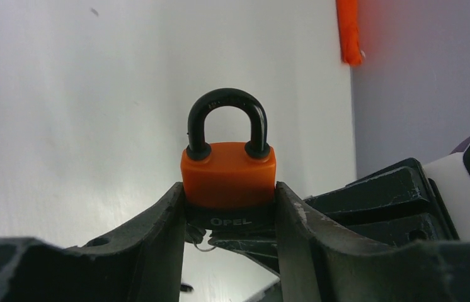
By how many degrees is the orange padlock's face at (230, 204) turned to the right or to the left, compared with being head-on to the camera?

1 deg right

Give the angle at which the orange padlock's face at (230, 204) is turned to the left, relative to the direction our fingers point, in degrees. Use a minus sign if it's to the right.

-2

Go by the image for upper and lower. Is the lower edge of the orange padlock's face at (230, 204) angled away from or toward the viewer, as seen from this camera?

away

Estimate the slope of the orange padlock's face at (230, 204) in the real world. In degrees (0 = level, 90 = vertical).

44 deg

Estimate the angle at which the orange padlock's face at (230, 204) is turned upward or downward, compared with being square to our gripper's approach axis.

23 deg up

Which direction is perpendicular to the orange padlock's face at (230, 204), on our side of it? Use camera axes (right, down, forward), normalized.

(0.03, 0.45, -0.89)

